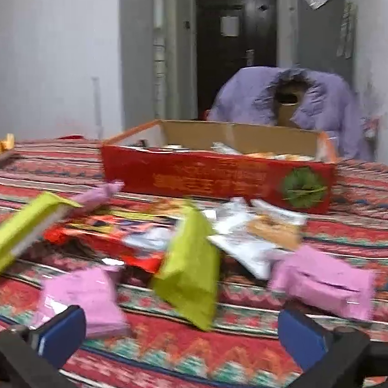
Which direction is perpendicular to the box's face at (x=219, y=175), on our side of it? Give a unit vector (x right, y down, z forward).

x=-0.28, y=0.39, z=-0.87

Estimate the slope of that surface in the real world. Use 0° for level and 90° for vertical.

87 degrees

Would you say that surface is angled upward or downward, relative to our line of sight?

Downward

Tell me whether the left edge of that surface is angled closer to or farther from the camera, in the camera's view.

Farther from the camera

